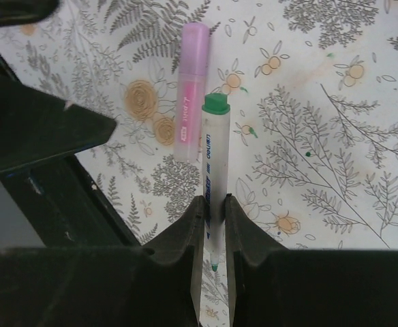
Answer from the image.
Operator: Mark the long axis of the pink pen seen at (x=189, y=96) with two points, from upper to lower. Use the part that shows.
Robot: (x=196, y=22) and (x=184, y=162)
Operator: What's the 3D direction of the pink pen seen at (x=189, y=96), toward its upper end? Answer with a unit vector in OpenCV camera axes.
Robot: x=0.10, y=-0.95, z=-0.30
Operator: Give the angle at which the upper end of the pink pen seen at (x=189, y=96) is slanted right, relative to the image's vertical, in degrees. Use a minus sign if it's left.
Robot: 5
